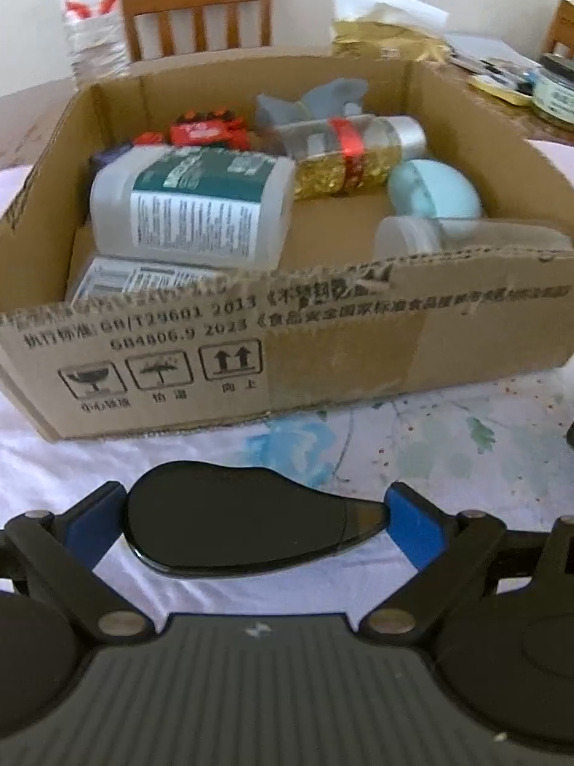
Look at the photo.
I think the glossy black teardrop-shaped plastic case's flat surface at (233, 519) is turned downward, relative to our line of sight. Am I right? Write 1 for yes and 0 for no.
0
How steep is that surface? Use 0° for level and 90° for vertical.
3°
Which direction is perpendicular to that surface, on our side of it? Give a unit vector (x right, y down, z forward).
(0.04, -0.59, -0.80)
